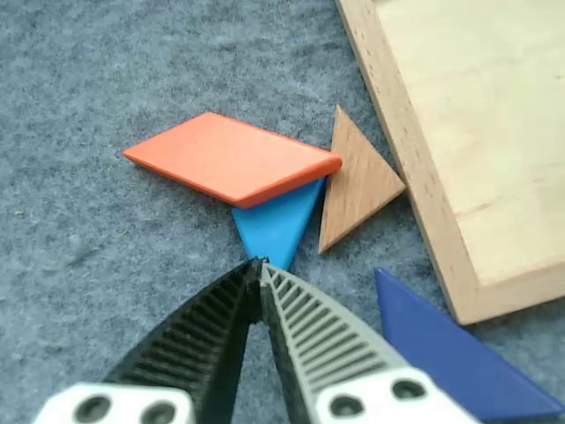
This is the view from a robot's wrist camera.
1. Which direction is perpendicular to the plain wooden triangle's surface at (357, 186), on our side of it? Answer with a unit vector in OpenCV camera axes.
[-0.18, -0.07, -0.98]
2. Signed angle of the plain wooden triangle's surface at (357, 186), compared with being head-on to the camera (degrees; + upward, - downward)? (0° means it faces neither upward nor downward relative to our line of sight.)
8
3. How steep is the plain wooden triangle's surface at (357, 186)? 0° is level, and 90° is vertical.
1°.
